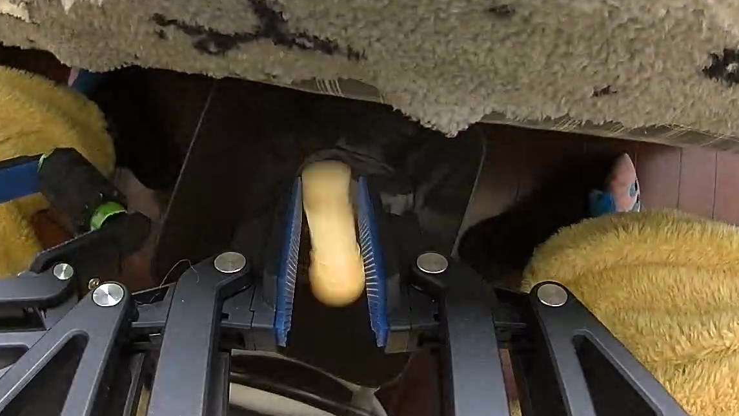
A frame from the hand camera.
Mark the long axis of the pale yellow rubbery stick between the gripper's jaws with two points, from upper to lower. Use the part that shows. x=321, y=160 and x=345, y=306
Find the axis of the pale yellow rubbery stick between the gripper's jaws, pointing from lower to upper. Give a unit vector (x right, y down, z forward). (-0.20, -0.81, 0.56)
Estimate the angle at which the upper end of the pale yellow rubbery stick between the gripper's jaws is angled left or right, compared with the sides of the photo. Left by 9°
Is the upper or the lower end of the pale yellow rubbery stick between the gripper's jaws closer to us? Lower
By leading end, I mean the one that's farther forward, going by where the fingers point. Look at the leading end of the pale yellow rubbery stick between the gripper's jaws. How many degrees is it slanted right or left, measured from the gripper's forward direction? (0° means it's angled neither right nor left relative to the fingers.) Left by 8°
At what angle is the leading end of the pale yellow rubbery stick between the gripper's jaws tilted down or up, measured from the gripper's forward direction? Up by 23°
